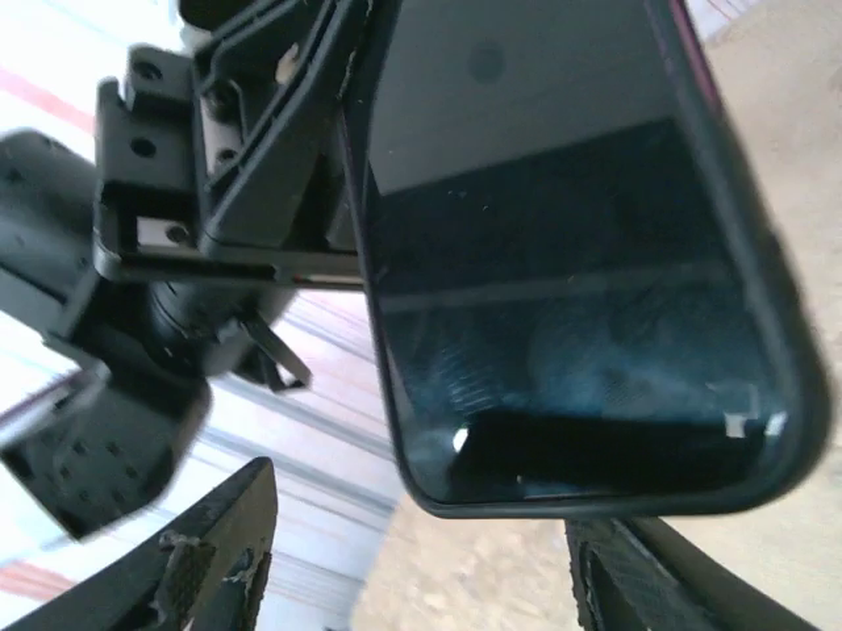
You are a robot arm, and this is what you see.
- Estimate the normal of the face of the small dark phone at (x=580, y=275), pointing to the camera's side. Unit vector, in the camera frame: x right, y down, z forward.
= [-0.77, -0.04, -0.64]
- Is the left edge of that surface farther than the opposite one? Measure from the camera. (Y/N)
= Y
